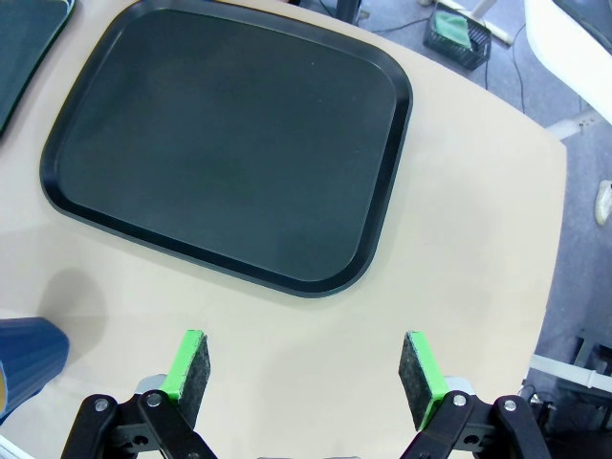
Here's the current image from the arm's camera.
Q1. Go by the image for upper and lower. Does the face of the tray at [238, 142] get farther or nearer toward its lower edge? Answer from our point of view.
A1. nearer

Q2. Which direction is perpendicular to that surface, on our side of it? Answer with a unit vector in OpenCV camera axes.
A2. (0.13, -0.10, -0.99)

